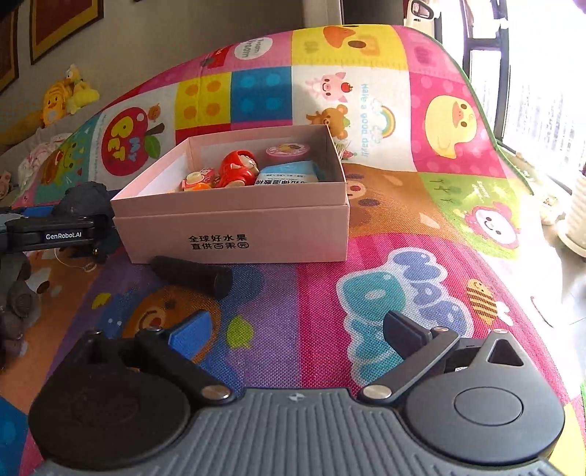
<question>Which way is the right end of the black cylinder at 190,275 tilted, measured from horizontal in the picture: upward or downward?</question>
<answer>downward</answer>
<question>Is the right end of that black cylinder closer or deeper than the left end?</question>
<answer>closer</answer>
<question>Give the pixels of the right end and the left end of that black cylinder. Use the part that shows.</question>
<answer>231,286 and 149,263</answer>
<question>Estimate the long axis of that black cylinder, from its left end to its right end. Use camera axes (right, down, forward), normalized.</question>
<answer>x=0.91, y=0.11, z=-0.40</answer>
